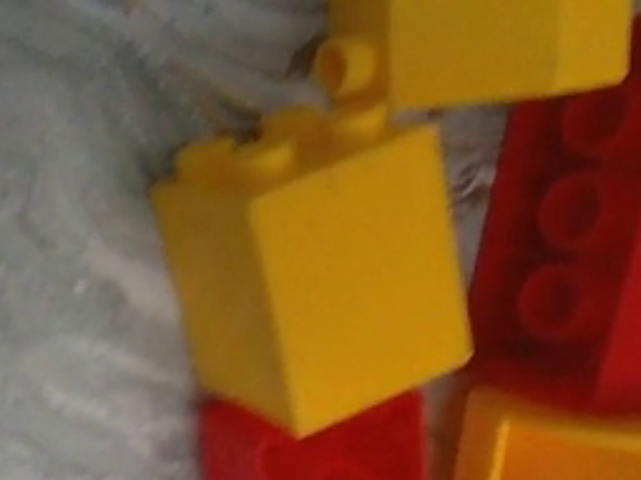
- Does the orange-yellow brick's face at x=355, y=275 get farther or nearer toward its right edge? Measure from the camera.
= Farther.
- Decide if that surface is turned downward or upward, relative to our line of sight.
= Downward.
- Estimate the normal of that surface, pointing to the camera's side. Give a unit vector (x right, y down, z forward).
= x=0.55, y=0.12, z=-0.83
